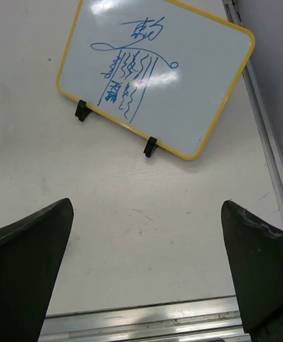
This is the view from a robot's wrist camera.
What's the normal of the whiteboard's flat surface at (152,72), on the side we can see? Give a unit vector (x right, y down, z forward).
(-0.38, 0.19, -0.90)
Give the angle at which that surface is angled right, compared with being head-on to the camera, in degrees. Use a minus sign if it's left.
-20
